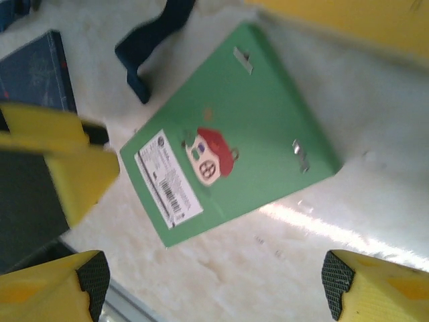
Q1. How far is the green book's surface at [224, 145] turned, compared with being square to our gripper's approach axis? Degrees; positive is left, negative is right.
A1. 37

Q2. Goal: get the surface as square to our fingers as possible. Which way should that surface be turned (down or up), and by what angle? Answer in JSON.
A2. {"turn": "down", "degrees": 12}

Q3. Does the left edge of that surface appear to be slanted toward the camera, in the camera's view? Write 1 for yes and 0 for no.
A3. 0

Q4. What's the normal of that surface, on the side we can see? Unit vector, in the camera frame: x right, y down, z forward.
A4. (-0.59, 0.19, -0.78)

